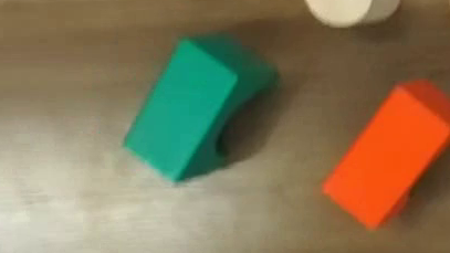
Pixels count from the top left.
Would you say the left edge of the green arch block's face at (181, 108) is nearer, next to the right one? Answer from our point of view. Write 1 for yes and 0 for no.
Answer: 0
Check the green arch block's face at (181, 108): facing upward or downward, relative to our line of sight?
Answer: Down
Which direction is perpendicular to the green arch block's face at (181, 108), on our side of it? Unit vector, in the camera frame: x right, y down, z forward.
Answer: [-0.59, 0.16, -0.79]
